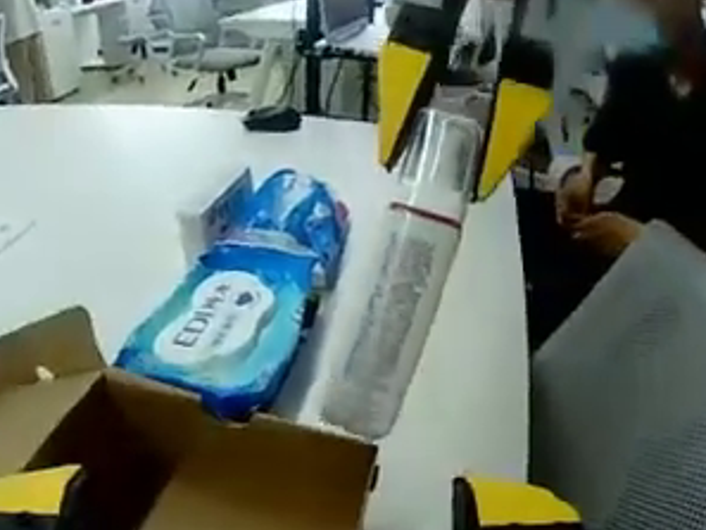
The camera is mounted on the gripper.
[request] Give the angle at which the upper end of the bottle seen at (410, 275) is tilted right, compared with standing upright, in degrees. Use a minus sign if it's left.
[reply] 10
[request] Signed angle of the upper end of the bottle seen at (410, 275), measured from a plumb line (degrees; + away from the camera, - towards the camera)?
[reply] 39
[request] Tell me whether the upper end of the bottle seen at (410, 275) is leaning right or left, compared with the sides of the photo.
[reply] right
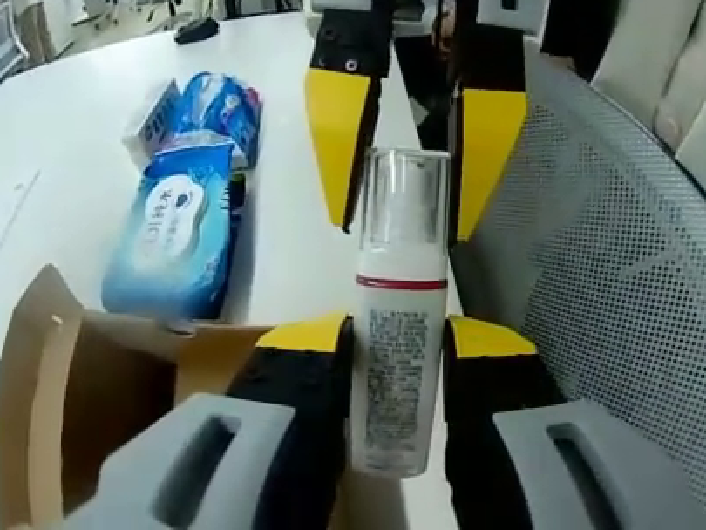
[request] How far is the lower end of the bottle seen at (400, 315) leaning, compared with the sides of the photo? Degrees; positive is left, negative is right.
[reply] 2
